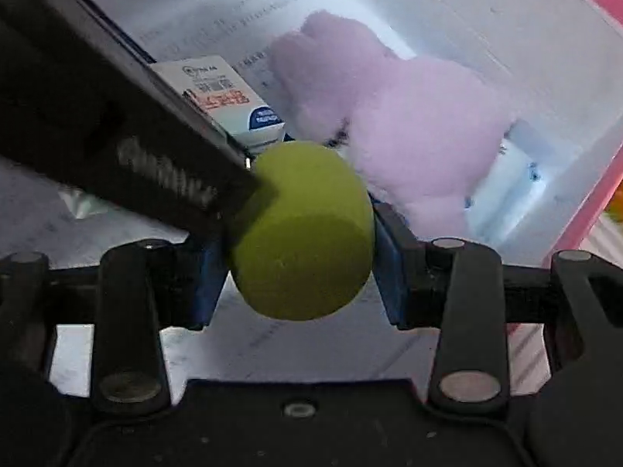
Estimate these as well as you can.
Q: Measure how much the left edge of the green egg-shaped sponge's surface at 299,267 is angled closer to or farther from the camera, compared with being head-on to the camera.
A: Closer to the camera by 8°.
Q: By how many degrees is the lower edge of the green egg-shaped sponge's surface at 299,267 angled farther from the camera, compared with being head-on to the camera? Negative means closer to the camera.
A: 33
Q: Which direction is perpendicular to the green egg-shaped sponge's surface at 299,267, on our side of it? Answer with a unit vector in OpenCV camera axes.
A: [0.14, 0.49, -0.86]
